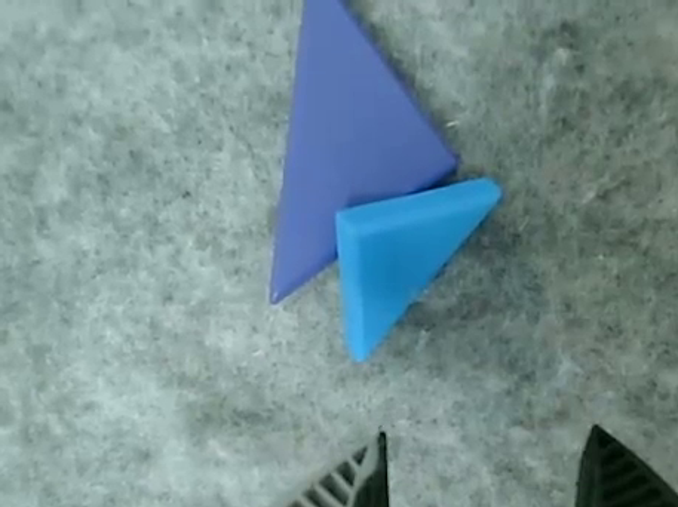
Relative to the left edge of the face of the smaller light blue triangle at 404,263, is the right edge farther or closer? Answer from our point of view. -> farther
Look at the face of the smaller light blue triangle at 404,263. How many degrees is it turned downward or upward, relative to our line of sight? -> 31° down
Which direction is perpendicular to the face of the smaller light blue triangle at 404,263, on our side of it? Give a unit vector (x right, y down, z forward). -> [0.34, 0.46, -0.82]
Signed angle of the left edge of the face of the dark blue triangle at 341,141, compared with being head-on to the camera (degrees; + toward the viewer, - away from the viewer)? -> -6
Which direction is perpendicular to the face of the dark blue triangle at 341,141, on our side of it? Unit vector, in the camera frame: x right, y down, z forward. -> [-0.12, -0.05, -0.99]
